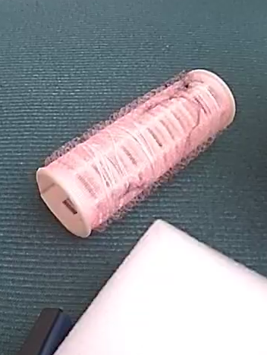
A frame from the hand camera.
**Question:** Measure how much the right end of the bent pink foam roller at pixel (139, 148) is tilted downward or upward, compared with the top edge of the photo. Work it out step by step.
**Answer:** Ends: right (226, 85); left (53, 214)
Result: 37° upward

